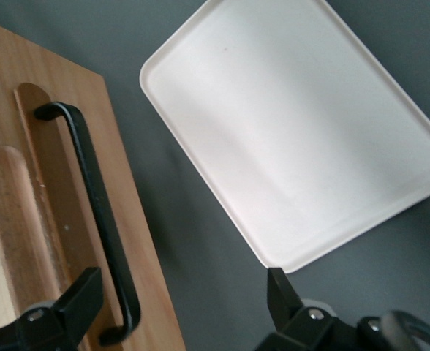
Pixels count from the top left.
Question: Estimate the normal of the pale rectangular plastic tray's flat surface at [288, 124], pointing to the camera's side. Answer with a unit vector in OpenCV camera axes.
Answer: (-0.27, 0.05, -0.96)

